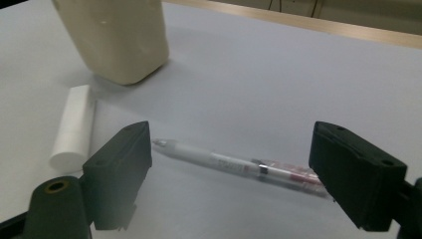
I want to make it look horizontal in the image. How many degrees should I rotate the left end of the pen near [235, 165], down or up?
turn it down by 13°

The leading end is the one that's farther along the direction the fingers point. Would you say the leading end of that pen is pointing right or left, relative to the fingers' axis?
left

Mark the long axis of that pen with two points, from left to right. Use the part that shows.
[150, 145] and [332, 187]

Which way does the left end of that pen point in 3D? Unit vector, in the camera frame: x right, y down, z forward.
[-0.96, -0.18, 0.21]

